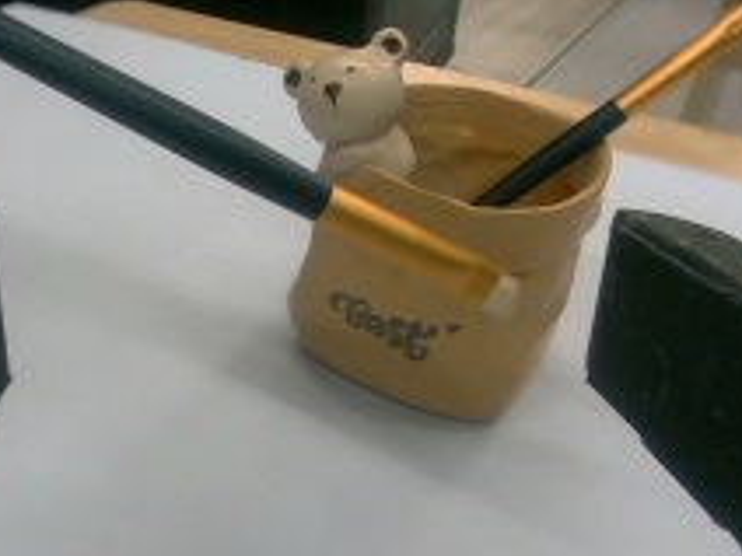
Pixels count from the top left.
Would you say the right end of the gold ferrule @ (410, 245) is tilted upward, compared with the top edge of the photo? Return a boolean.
false

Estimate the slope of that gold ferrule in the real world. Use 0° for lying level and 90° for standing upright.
31 deg

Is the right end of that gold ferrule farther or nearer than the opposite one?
farther

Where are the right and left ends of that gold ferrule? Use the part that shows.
(496, 288) and (327, 204)

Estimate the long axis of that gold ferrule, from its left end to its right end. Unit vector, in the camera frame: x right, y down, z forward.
x=0.80, y=0.38, z=0.47

